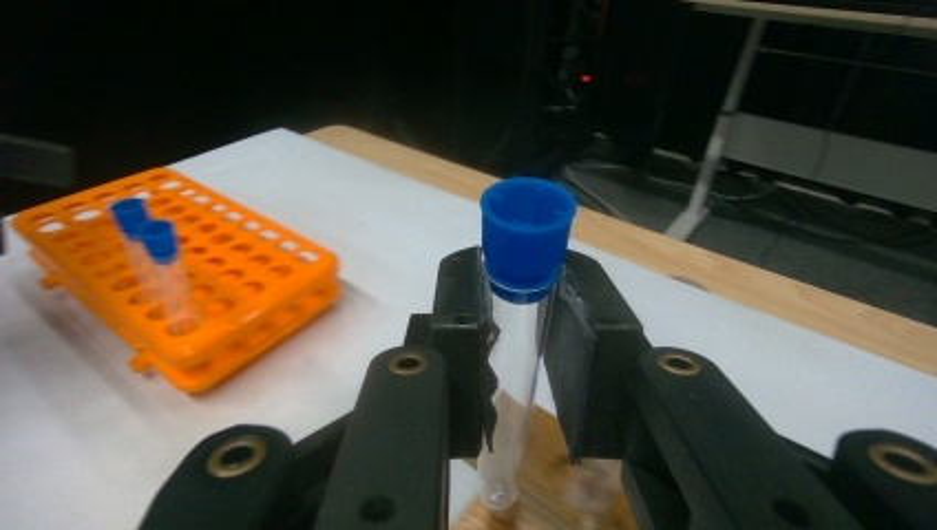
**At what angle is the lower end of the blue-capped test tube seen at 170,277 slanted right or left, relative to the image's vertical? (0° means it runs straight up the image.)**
right by 15°

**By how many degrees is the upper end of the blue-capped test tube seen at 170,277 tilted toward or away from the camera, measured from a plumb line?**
toward by 8°

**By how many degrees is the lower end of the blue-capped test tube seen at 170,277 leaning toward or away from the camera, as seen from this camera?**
away by 40°

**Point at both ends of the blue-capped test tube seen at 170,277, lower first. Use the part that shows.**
185,333 and 155,221

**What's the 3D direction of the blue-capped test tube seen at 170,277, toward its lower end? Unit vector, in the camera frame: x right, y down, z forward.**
x=-0.18, y=0.77, z=0.61

